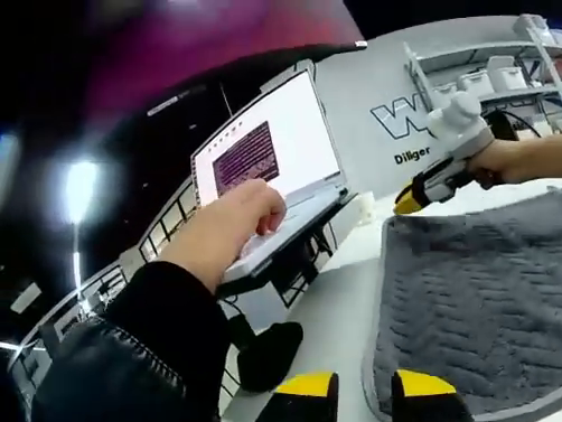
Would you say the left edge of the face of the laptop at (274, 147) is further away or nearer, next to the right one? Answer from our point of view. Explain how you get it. Normal (right, down, forward): x=-0.60, y=0.00, z=-0.80
Result: further away
